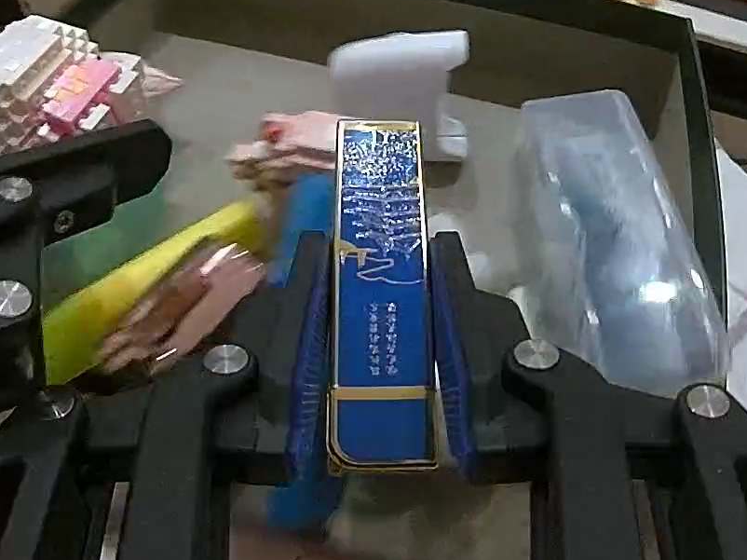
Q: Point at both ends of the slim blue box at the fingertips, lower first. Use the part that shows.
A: x=381, y=471 and x=383, y=120
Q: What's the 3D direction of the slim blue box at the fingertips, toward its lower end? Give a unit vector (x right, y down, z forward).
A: (-0.01, 0.92, -0.39)
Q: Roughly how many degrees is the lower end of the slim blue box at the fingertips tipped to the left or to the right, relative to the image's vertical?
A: 0°
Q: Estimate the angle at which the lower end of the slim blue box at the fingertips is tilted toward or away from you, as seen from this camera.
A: toward by 23°
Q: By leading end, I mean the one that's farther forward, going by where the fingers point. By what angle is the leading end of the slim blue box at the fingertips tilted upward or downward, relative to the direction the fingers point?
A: up by 35°
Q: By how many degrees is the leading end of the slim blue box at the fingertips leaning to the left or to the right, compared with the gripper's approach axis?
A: right by 1°
